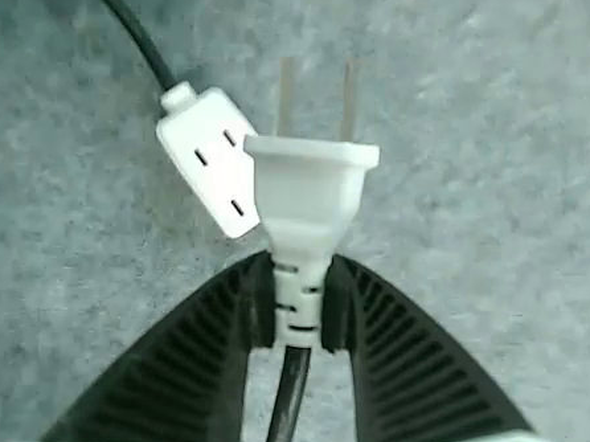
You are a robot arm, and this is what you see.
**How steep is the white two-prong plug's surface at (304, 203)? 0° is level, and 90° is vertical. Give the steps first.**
Normal (right, down, forward): (-0.24, 0.49, -0.84)
Up: (0.09, 0.05, -0.99)
Result: 33 degrees.

